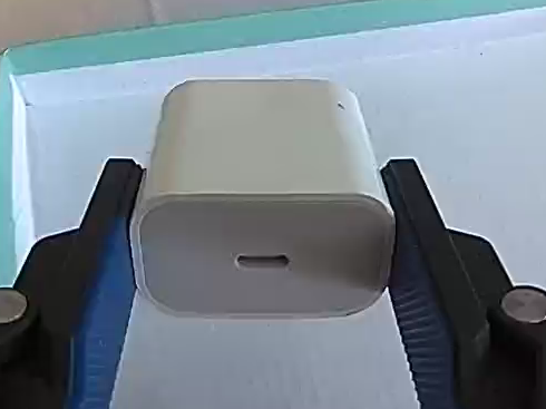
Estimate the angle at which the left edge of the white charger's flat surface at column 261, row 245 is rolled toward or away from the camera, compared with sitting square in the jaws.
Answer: 1° away from the camera.
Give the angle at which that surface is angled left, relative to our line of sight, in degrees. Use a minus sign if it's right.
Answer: 0
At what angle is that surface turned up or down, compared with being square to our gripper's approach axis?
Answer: 6° down.
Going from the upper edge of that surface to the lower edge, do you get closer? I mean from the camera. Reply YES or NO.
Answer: NO
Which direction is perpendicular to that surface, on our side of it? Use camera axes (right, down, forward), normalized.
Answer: x=0.01, y=0.61, z=-0.79
